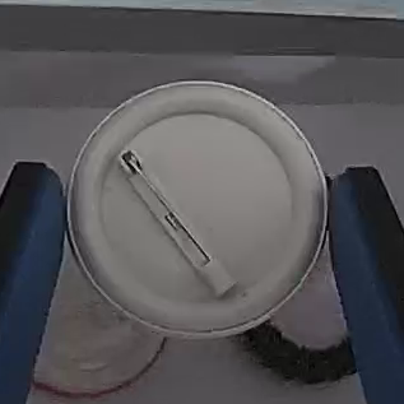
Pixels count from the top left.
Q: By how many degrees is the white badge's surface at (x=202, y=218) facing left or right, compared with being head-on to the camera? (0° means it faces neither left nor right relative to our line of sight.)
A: 1 degree right
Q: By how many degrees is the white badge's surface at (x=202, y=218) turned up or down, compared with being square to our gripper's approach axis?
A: 36 degrees up
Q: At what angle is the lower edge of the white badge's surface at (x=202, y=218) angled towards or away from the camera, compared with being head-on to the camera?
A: 5 degrees towards the camera
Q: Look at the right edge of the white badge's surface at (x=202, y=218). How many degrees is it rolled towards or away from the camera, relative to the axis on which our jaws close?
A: 1 degree towards the camera
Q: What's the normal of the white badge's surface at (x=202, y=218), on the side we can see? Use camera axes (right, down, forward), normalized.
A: x=0.01, y=-0.11, z=-0.99
